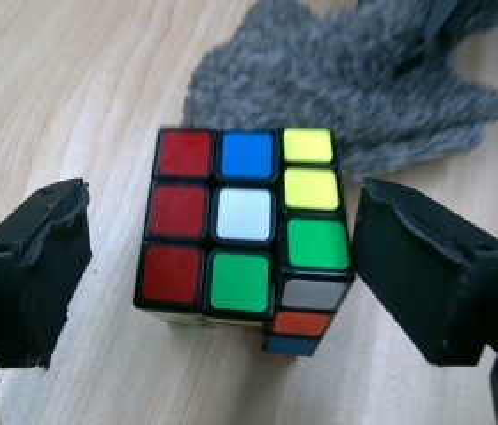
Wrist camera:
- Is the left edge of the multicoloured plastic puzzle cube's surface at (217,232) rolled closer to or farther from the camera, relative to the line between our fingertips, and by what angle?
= farther by 5 degrees
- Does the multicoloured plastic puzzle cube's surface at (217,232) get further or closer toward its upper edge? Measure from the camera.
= further
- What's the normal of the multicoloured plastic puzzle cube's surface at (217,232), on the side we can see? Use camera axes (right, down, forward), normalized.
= (0.05, -0.39, -0.92)
